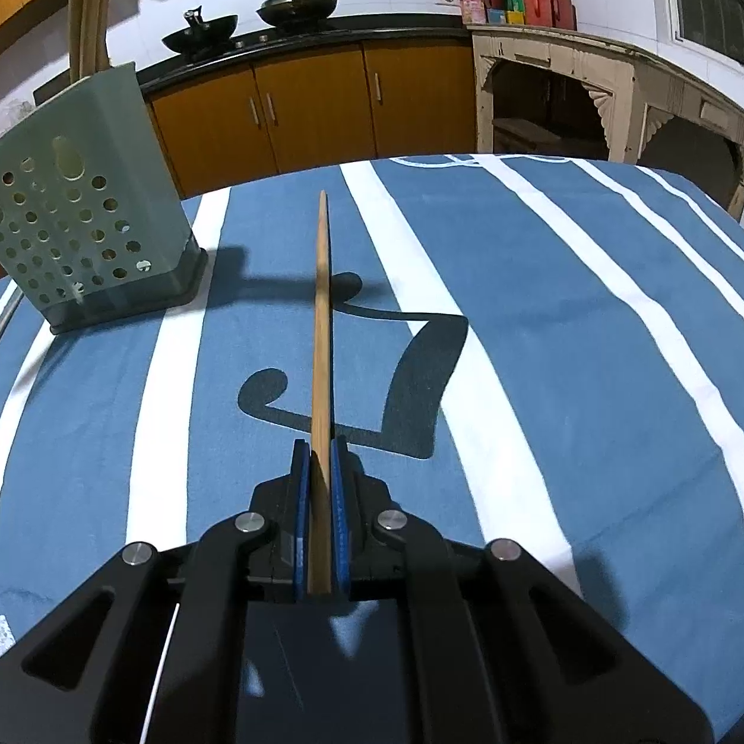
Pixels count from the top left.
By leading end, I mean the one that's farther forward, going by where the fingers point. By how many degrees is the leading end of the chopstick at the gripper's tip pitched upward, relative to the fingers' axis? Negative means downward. 35
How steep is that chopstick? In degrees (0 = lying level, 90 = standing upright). 0 degrees
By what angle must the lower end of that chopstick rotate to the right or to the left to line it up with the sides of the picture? 0 degrees
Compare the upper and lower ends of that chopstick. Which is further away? upper
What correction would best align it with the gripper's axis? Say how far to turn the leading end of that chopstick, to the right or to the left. turn it left by 1 degree
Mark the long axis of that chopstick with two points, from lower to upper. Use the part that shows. (320,594) and (323,190)
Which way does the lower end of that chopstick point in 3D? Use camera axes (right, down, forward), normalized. x=0.08, y=0.79, z=-0.61
